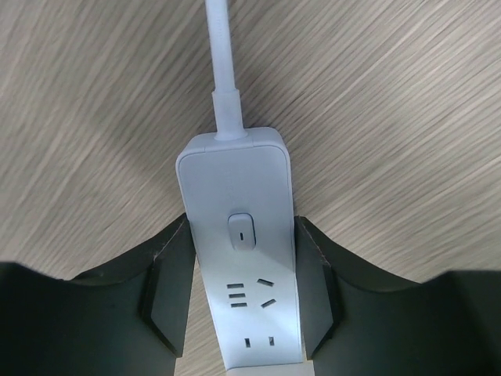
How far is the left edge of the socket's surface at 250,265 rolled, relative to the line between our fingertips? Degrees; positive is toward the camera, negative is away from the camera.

-2

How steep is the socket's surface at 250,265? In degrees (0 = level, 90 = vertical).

4 degrees

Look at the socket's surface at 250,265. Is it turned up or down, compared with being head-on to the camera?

down

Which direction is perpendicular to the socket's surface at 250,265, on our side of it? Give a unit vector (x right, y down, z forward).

(-0.05, 0.46, -0.89)

